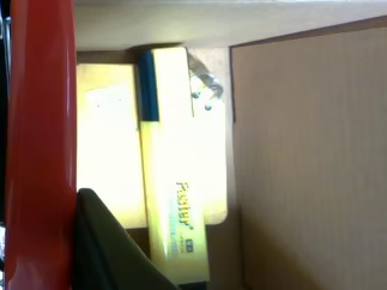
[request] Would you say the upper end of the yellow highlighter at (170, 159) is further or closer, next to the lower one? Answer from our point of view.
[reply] closer
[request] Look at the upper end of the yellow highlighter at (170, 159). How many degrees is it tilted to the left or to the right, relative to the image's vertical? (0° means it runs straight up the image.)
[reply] to the left by 5 deg
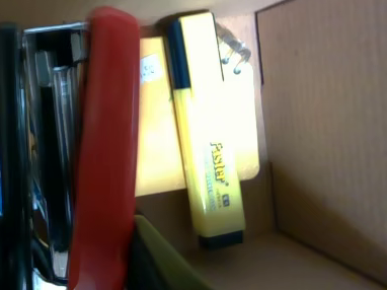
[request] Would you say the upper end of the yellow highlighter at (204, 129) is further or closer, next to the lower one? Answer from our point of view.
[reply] closer
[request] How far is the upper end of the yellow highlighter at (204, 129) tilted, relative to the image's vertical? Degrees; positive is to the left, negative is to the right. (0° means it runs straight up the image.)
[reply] 9
